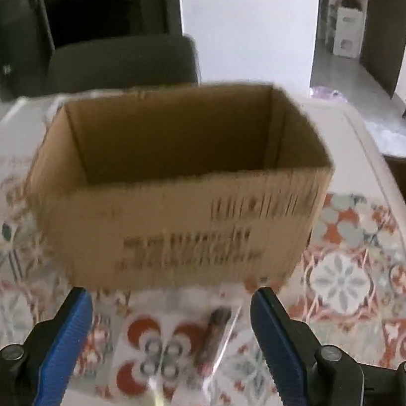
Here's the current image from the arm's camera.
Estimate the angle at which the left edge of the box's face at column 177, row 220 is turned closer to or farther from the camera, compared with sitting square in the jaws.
2 deg closer.
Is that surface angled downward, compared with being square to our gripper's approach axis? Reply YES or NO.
YES
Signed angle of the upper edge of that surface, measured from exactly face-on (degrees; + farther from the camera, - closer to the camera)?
-51
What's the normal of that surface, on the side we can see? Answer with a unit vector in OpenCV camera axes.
(0.11, 0.74, -0.67)
